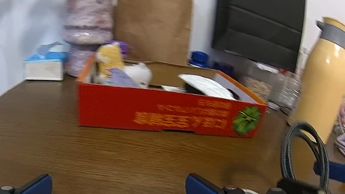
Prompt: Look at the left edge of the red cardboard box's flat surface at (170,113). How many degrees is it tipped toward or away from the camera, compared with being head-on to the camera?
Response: 14 degrees toward the camera.

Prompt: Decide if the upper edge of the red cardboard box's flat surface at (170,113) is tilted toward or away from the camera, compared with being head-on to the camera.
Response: Toward the camera.

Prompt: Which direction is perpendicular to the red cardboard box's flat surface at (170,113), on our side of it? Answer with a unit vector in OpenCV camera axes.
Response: (0.23, 0.43, -0.88)

